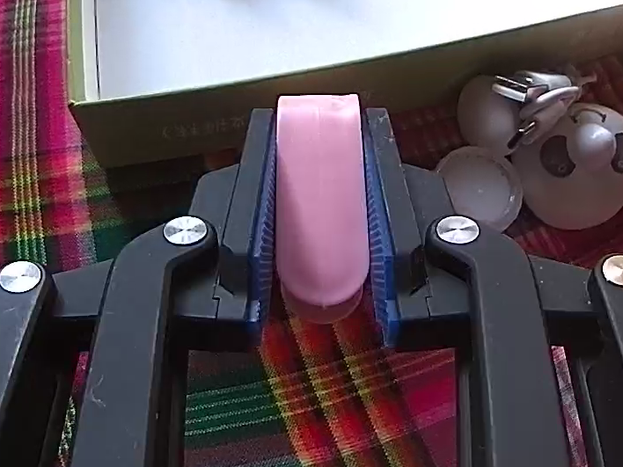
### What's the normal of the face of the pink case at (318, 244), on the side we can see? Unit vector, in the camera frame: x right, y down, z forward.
(0.13, -0.12, -0.98)

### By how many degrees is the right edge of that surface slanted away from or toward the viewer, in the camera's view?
8° away from the viewer

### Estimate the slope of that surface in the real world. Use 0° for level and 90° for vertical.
10°

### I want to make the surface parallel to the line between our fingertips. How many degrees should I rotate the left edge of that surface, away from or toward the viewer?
turn it 7° away from the viewer

